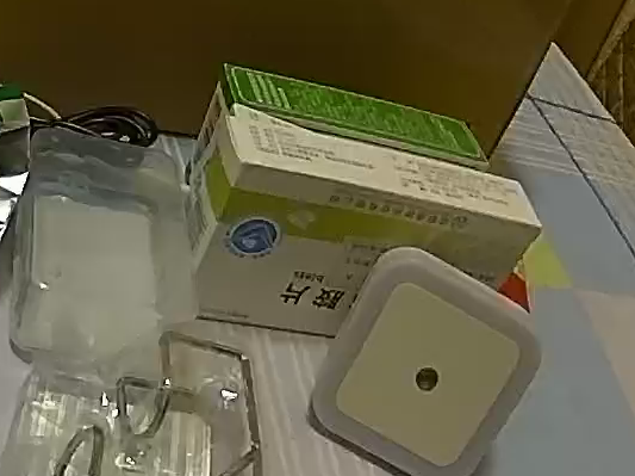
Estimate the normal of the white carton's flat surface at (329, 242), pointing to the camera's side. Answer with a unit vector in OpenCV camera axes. [0.21, 0.70, -0.68]
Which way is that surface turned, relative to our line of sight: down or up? Down
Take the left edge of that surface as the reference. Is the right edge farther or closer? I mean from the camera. Farther
